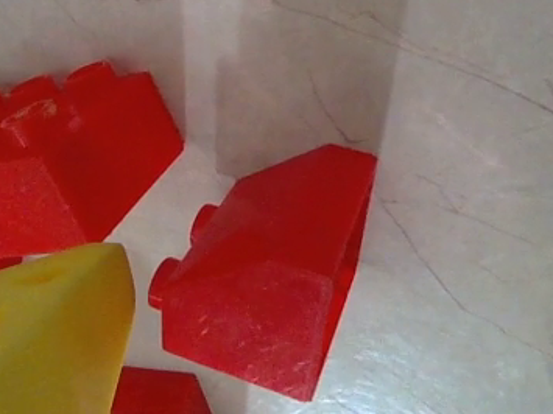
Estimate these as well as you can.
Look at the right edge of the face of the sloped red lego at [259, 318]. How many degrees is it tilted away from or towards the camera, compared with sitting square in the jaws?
15° towards the camera
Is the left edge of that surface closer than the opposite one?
nope
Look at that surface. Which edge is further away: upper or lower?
the lower edge
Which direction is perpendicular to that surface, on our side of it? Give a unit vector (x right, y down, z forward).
(-0.35, 0.55, -0.75)
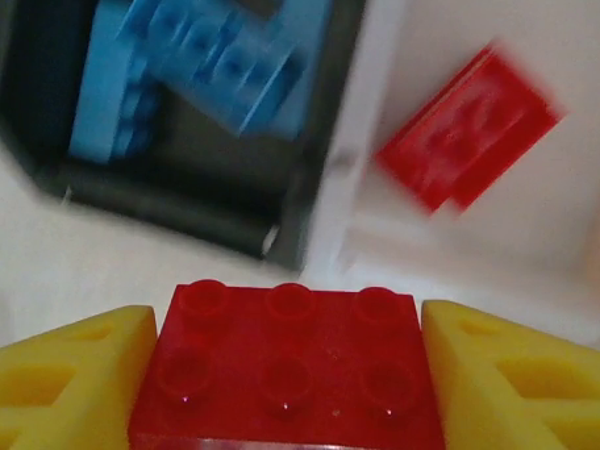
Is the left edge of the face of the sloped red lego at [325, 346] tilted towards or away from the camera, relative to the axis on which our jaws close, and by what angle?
2° away from the camera
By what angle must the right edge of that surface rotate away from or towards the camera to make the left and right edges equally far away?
0°
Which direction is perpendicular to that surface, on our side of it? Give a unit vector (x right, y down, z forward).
(-0.03, -0.69, -0.72)
